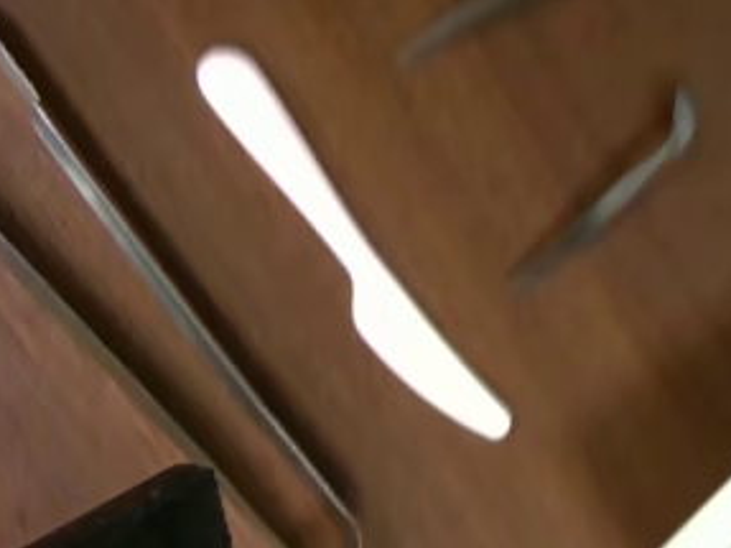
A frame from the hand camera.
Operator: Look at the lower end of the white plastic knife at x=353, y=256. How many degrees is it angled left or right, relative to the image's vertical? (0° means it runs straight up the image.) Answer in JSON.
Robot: {"direction": "right", "degrees": 35}
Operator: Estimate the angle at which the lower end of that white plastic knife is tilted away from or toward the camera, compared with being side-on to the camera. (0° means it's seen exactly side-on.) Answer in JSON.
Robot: {"direction": "toward", "degrees": 4}
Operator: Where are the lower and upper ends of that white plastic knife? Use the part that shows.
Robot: x=488, y=448 and x=209, y=50
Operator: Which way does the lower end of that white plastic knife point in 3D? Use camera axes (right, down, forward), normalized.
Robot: [0.56, 0.83, -0.04]
